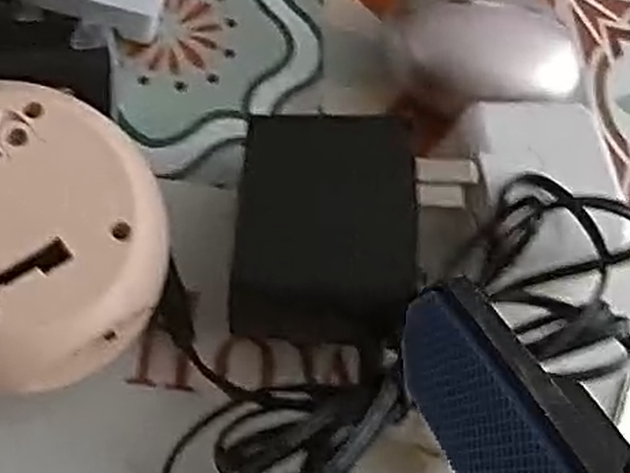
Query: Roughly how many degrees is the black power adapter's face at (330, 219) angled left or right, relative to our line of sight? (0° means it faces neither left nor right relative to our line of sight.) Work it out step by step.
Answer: Normal (right, down, forward): (0.06, -0.44, -0.89)
Result: 5 degrees right
